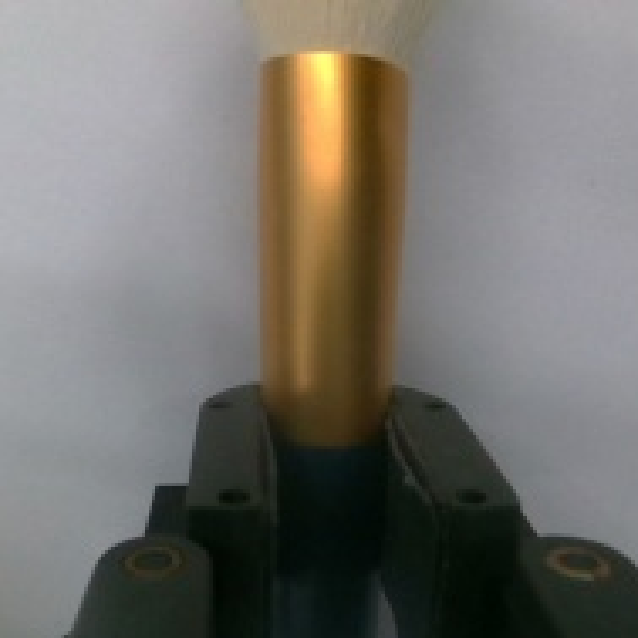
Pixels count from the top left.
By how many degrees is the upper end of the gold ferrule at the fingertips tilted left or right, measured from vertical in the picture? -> right by 4°
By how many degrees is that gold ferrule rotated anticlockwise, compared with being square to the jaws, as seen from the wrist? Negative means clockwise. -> -2
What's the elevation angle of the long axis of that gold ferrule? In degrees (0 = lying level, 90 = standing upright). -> 9°
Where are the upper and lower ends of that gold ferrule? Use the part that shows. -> (x=343, y=52) and (x=319, y=444)
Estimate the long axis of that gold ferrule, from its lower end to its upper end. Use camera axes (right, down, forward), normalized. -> x=0.05, y=-0.99, z=-0.13
